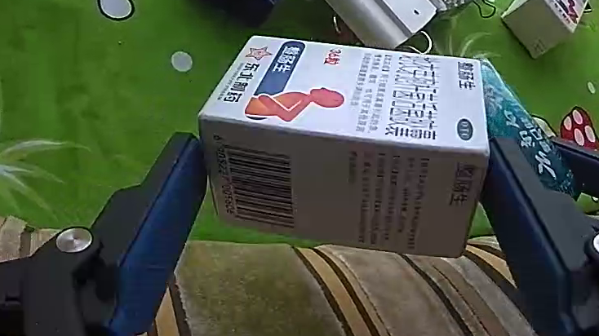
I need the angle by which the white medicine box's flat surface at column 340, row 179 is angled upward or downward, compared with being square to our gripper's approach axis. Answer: 8 degrees down
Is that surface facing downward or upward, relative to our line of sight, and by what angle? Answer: 43 degrees down
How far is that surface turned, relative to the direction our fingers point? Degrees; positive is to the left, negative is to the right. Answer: 9
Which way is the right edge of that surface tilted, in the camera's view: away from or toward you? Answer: Toward
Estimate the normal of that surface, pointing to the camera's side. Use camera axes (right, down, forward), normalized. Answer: x=-0.22, y=0.65, z=-0.73
